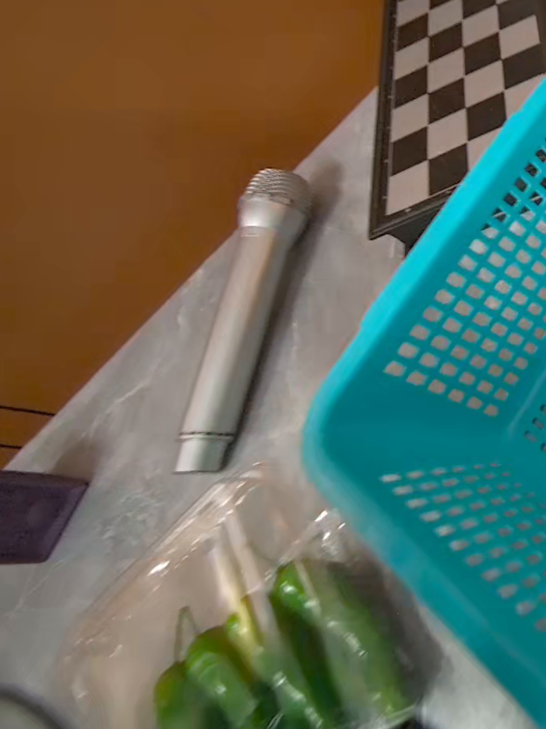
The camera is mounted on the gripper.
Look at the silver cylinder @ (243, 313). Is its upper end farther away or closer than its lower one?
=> Farther away
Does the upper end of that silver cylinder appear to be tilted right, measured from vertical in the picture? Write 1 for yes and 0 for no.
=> 1
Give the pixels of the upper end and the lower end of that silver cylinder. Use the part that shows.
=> (284, 170) and (198, 472)
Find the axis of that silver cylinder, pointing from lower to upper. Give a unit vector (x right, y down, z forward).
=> (0.16, -0.97, 0.17)
